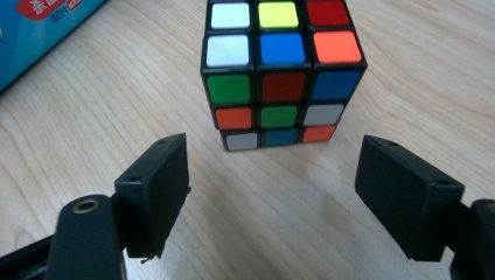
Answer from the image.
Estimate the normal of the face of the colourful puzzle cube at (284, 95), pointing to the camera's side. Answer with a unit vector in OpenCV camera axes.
(0.05, 0.86, -0.51)
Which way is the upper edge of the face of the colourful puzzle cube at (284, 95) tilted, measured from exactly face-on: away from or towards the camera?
towards the camera
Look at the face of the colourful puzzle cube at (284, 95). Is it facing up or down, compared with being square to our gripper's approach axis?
down
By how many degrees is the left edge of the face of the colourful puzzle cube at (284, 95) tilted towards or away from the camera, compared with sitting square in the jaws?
towards the camera by 3°
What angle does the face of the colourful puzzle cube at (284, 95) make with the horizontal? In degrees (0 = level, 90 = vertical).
88°
